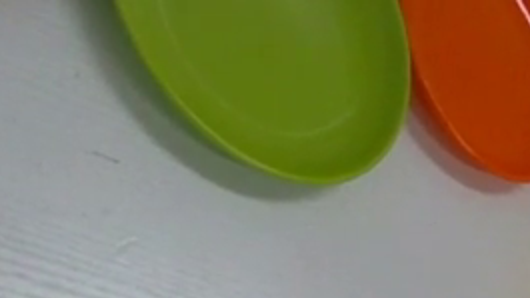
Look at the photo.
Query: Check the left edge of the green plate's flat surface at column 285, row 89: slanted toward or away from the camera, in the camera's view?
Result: toward
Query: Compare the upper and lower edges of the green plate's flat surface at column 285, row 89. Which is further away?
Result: upper
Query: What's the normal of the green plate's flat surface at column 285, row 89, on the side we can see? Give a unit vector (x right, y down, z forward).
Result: x=0.55, y=-0.37, z=-0.75
